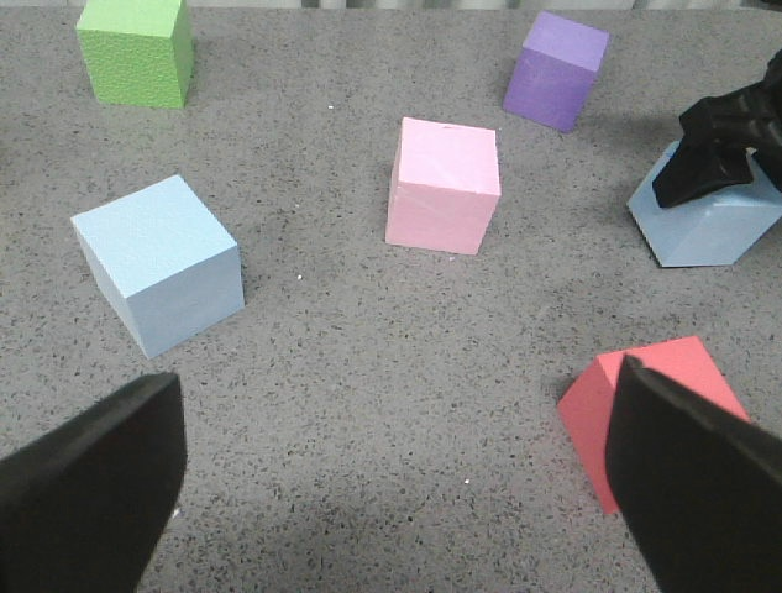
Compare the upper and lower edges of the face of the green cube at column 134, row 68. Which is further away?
the lower edge
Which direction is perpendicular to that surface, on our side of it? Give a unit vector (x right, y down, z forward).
(0.07, 0.84, -0.54)
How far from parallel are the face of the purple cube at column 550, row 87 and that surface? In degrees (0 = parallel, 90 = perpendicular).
27 deg
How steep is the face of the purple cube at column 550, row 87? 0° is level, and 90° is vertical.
90 deg
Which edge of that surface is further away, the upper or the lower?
the lower edge
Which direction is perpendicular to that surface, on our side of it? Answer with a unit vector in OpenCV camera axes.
(-0.38, 0.73, -0.56)
